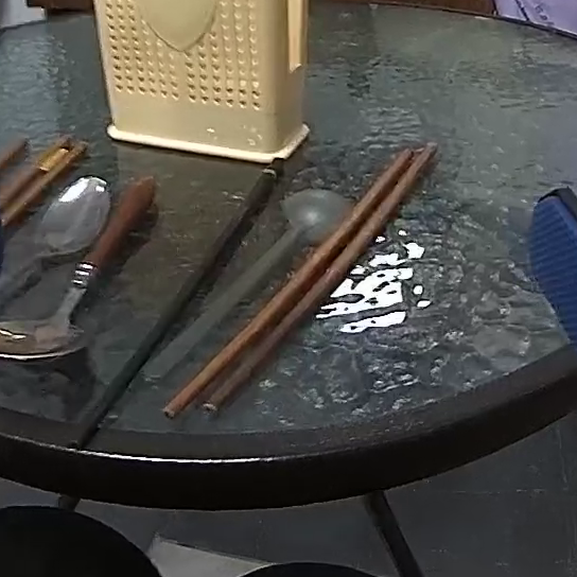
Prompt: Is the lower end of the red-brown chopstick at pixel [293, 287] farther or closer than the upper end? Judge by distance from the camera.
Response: Closer

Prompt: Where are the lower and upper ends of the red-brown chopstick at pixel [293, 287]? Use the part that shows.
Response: [167, 415] and [412, 149]

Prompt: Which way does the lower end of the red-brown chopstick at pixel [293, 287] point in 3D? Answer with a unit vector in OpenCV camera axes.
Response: x=-0.48, y=0.53, z=-0.70

